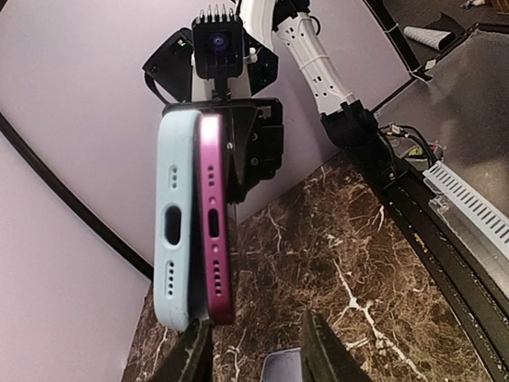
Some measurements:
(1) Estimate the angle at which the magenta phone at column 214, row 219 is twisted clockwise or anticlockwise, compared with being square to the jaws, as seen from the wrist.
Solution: anticlockwise by 3 deg
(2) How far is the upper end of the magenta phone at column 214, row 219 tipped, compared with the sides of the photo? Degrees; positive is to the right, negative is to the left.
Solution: -3
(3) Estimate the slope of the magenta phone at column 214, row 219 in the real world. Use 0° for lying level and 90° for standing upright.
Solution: 43 deg
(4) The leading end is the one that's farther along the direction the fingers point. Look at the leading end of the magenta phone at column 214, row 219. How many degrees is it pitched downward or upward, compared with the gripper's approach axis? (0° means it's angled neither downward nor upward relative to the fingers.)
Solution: up by 56 deg
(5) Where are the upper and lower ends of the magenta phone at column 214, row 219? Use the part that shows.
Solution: column 209, row 114 and column 221, row 324
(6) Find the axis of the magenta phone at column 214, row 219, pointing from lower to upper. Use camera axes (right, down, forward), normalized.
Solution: x=-0.07, y=-0.99, z=0.08
